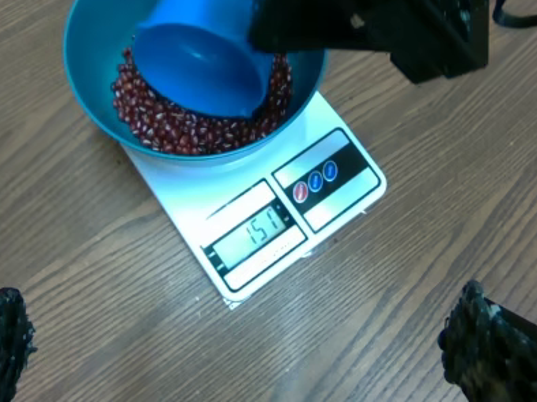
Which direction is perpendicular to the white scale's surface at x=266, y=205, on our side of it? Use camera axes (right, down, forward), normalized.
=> (0.13, -0.16, -0.98)
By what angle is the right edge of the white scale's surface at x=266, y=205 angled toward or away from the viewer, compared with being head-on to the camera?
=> 7 deg away
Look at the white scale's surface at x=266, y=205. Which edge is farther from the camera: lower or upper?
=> upper
